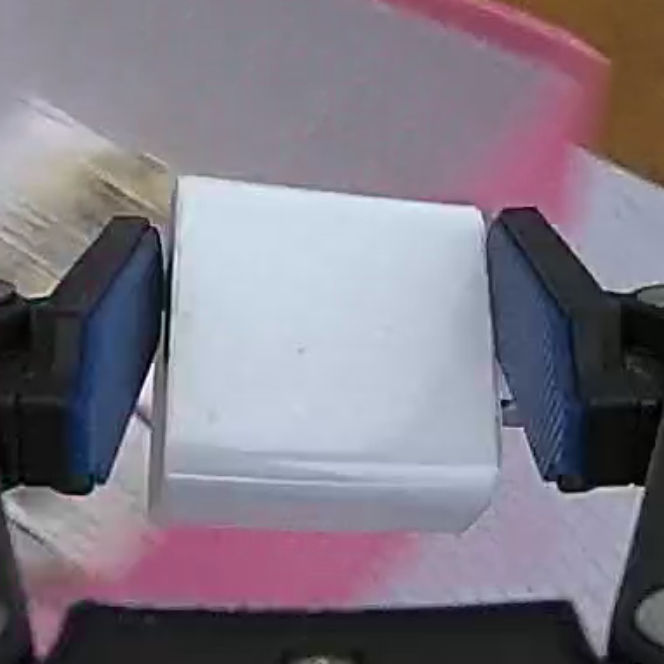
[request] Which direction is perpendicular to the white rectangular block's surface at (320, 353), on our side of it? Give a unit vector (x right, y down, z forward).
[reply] x=0.12, y=-0.36, z=-0.93
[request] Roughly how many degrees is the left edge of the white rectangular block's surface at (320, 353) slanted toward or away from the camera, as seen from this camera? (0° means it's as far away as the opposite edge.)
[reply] 7 degrees toward
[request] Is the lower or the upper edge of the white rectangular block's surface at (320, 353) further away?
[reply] Upper
